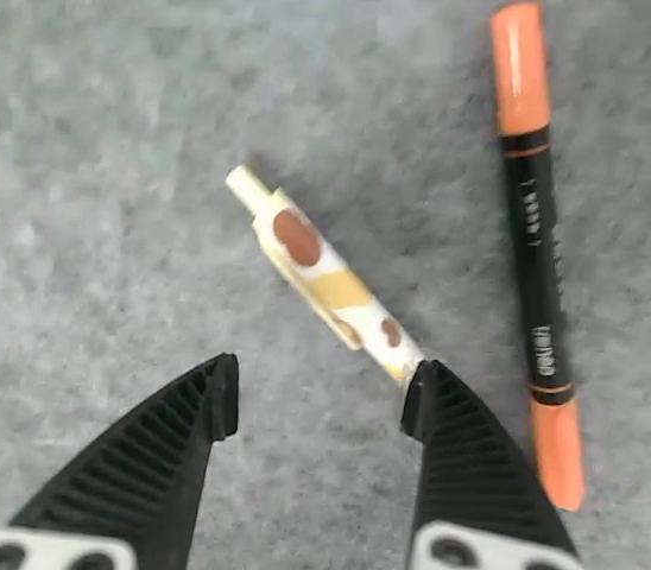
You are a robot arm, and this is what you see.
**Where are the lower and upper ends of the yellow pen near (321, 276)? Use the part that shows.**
(413, 383) and (231, 172)

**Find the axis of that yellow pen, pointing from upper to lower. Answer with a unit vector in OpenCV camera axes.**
x=0.62, y=0.72, z=0.33

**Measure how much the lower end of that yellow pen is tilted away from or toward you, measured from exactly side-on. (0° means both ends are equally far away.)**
Away by 20°

